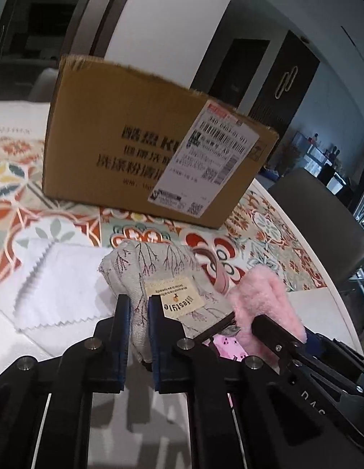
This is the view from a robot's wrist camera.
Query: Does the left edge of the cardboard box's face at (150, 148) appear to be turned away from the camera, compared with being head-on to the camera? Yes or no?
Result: no
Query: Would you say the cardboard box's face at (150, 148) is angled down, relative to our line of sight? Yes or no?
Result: yes
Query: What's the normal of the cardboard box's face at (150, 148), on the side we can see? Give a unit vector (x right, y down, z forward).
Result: (0.24, 0.71, -0.66)
